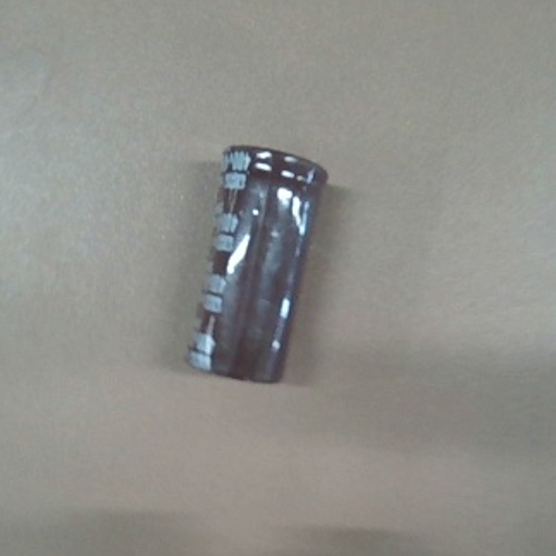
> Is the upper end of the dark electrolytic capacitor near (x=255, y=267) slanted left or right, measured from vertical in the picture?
right
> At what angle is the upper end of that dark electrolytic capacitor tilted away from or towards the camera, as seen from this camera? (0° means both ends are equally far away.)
2 deg away
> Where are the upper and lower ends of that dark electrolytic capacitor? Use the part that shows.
(x=280, y=152) and (x=232, y=376)
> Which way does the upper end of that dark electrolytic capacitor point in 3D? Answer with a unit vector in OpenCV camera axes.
(0.22, -0.97, 0.02)
